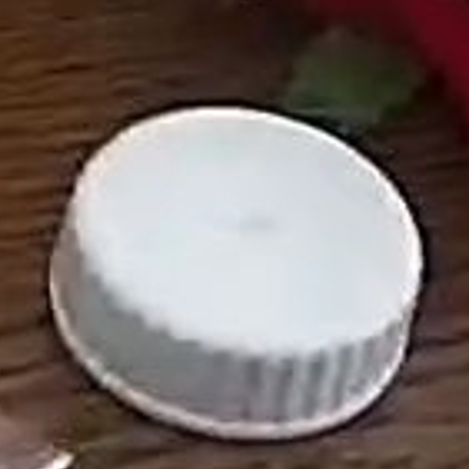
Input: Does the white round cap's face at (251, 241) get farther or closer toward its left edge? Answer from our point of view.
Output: closer
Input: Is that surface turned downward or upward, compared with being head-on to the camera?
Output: up
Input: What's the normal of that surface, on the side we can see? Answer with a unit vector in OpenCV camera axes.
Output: [0.21, -0.69, -0.69]
